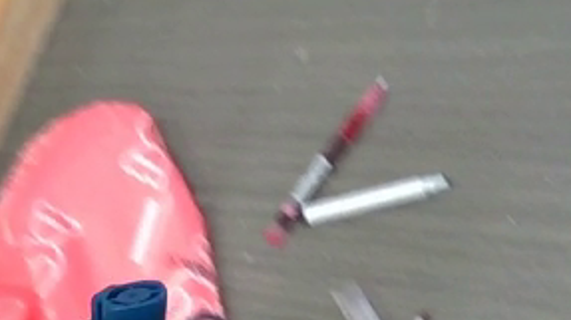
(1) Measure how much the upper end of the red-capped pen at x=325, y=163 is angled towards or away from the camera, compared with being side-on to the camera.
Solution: Away by 19 degrees
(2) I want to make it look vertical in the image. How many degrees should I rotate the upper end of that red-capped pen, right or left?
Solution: Turn it left by 37 degrees
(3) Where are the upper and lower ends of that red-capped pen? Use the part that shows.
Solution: x=386, y=81 and x=266, y=241
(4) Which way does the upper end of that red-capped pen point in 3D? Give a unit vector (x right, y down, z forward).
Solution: [0.57, -0.77, 0.29]
